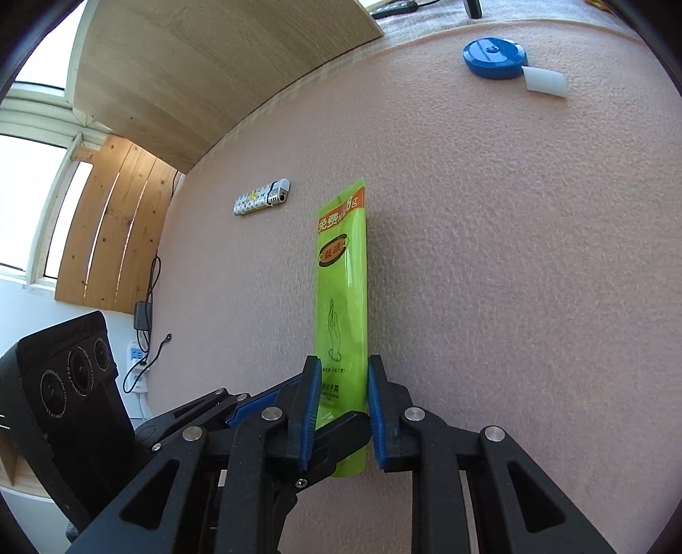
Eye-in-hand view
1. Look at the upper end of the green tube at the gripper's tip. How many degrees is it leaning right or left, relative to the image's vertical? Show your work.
Ends: upper (338, 178); lower (344, 428)
Result: Left by 1 degree
